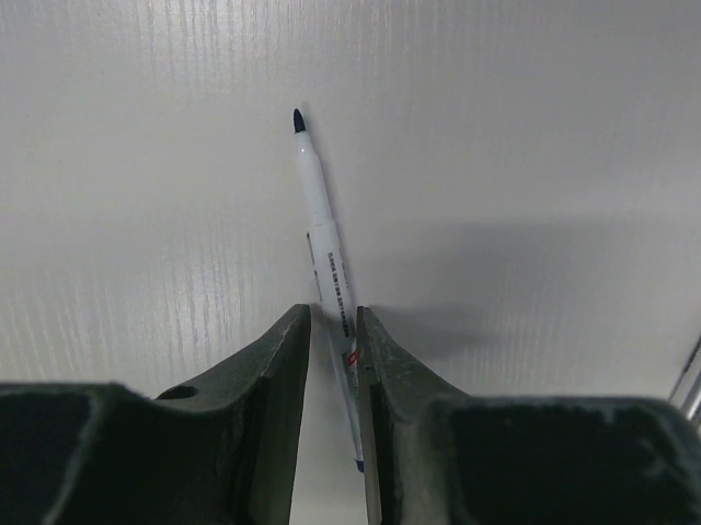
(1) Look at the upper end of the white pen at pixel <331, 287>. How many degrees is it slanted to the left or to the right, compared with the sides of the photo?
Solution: Left by 10 degrees
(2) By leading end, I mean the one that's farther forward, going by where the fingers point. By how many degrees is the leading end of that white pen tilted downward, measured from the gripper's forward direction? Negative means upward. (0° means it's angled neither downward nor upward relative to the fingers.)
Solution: -56
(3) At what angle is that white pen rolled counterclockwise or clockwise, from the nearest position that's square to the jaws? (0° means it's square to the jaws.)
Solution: CCW by 10 degrees
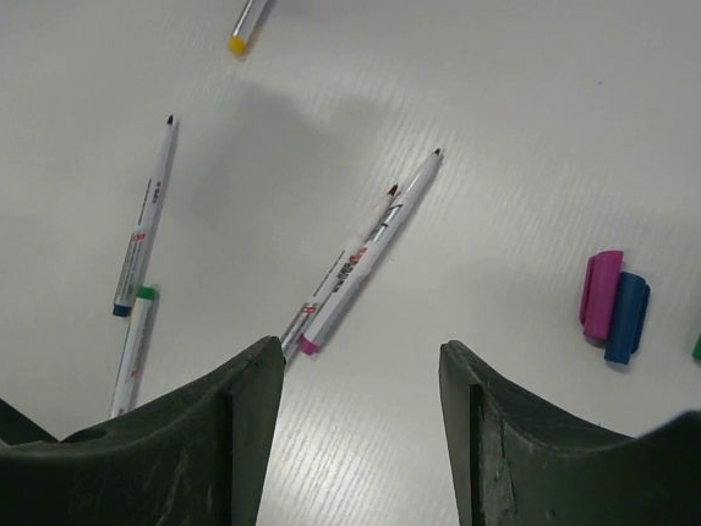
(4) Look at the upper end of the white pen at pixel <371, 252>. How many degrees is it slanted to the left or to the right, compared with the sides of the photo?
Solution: Right by 34 degrees
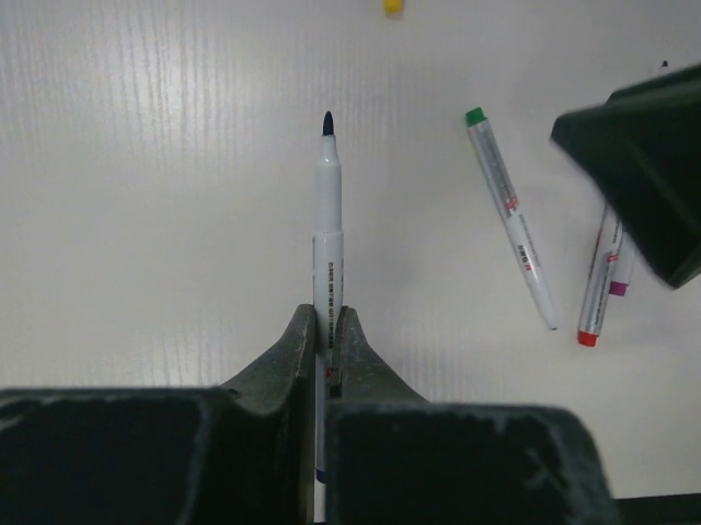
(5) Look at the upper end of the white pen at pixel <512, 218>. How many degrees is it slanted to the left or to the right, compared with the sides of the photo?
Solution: Left by 21 degrees
